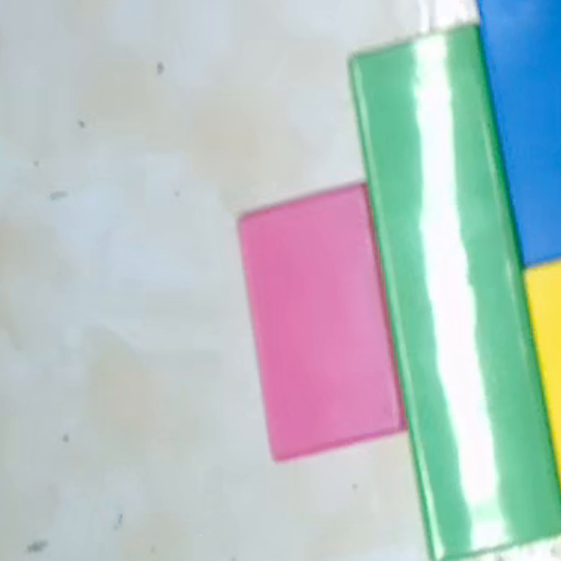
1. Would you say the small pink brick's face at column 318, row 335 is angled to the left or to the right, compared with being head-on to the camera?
Left.
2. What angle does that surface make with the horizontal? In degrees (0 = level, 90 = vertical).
1°.
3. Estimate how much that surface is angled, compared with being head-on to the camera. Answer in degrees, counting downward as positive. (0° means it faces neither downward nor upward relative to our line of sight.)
5
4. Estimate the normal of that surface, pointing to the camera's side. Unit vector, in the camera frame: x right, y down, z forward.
(-0.57, 0.03, -0.82)
